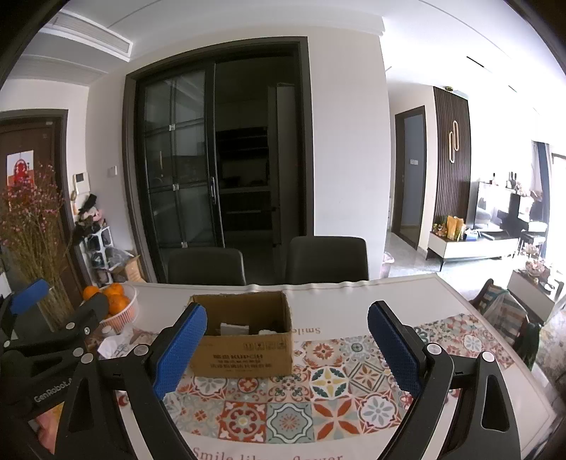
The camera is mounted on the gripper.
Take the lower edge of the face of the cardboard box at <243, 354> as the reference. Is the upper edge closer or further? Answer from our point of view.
closer

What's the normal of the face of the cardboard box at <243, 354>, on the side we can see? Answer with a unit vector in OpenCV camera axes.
x=0.08, y=0.32, z=-0.95

